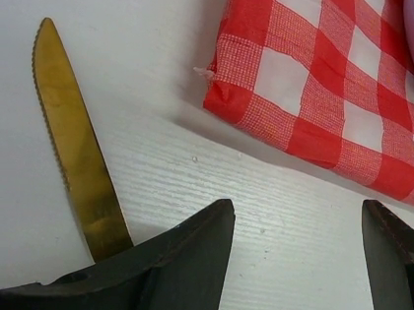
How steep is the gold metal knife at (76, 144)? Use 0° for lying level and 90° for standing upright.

1 degree

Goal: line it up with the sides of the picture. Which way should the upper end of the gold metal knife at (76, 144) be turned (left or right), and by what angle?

Turn it right by 16 degrees

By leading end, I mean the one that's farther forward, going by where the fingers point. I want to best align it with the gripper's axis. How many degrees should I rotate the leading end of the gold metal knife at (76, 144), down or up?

Turn it down by 37 degrees

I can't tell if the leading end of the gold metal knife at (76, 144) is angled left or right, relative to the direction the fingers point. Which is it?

Left

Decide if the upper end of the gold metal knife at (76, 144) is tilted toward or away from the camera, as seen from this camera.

Away

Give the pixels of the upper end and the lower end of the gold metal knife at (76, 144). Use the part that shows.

(39, 18) and (110, 257)

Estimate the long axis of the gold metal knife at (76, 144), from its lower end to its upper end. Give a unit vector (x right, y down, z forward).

x=-0.28, y=-0.95, z=0.14

